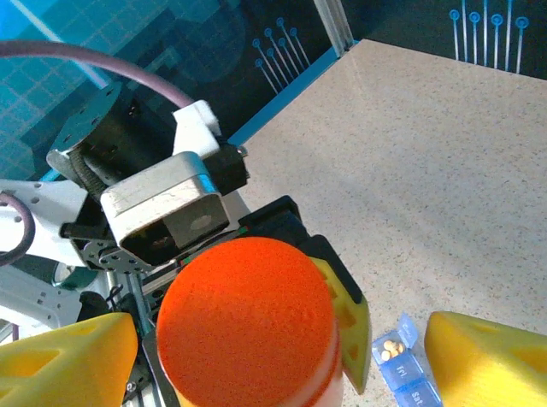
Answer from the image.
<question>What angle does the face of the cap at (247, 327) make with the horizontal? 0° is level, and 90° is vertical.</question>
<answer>26 degrees</answer>
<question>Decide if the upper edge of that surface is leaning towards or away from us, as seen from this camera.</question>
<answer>away</answer>
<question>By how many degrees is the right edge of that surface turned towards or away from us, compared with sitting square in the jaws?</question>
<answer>1 degree towards</answer>
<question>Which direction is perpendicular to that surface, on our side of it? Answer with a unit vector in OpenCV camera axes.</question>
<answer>[-0.04, -0.64, -0.77]</answer>
